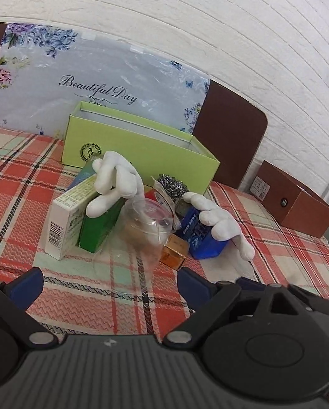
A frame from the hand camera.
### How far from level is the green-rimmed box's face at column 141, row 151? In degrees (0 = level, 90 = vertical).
89 degrees

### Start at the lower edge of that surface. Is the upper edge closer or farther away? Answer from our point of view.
closer

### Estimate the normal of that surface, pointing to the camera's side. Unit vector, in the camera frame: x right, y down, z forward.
x=0.19, y=0.57, z=-0.80

